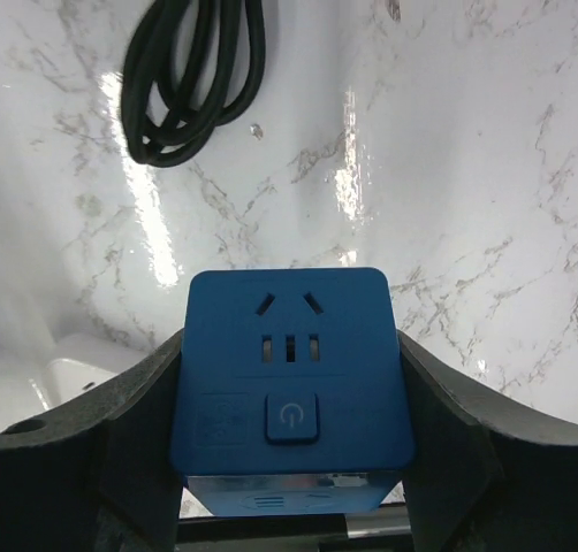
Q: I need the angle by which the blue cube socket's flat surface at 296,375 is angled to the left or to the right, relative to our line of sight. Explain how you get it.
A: Normal (right, down, forward): x=0.02, y=-0.50, z=-0.87
Result: right by 2 degrees
